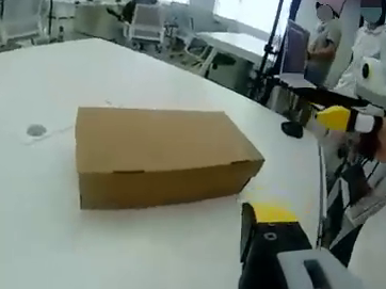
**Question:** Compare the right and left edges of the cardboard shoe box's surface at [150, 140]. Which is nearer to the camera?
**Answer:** The left edge.

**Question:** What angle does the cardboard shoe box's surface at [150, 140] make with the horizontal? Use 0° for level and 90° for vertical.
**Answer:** 1 deg.

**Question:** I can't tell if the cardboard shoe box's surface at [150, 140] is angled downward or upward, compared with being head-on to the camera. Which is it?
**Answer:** Up.

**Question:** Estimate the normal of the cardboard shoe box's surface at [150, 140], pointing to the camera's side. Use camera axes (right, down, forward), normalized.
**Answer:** x=0.30, y=-0.77, z=-0.57

